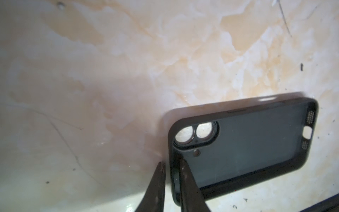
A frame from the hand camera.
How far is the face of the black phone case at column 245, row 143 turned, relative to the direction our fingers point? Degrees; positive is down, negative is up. -13
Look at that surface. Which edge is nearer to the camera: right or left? Left.
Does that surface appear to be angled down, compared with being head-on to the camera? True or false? True.
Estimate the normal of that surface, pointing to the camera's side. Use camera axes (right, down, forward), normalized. [0.21, 0.27, -0.94]
